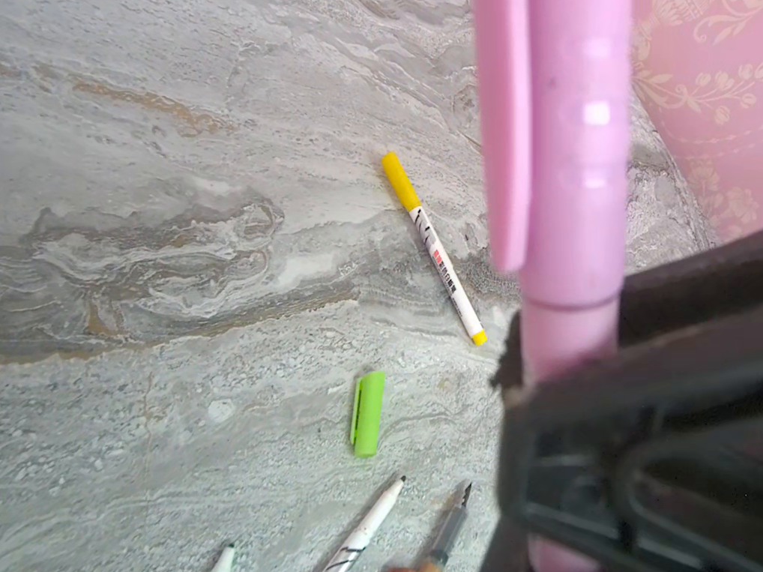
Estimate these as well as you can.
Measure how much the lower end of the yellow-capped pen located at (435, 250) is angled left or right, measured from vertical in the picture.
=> right by 27 degrees
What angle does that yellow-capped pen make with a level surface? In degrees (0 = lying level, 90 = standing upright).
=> 1 degree
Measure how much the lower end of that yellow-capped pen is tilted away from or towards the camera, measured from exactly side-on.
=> towards the camera by 10 degrees
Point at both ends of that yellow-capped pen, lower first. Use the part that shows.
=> (482, 344) and (387, 153)
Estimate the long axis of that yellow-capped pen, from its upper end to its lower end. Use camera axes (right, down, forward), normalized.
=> (0.45, 0.88, -0.16)
